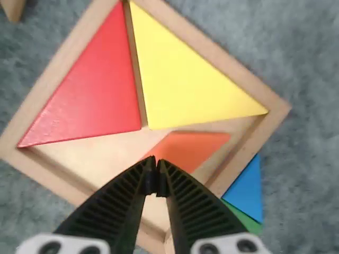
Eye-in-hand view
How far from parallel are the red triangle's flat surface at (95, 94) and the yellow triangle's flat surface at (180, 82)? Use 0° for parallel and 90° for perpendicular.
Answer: 3 degrees
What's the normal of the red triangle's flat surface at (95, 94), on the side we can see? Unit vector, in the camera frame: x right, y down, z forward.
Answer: (0.00, 0.13, -0.99)
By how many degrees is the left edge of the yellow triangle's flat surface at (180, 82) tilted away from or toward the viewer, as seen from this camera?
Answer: toward by 5 degrees
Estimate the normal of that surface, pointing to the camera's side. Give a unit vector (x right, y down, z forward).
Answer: (0.05, 0.14, -0.99)
